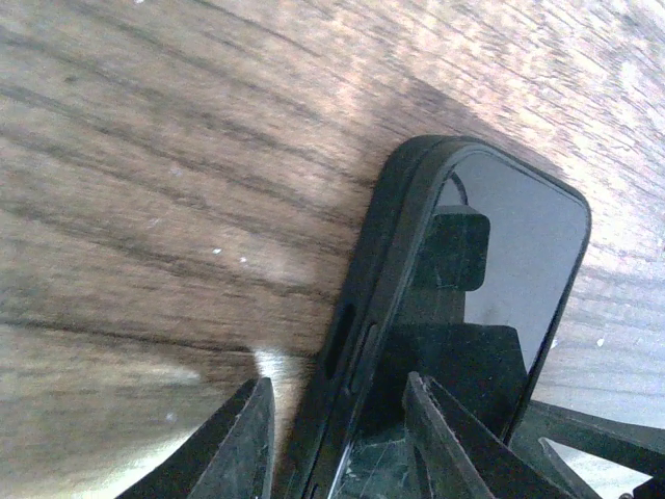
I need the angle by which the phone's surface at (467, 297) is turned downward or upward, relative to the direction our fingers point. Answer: Up by 7°
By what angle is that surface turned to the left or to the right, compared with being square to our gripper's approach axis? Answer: Right by 30°
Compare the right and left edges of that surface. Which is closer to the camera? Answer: Left
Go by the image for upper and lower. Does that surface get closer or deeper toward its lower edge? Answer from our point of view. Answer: Deeper
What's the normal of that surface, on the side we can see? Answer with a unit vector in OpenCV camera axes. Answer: x=0.49, y=0.26, z=-0.83
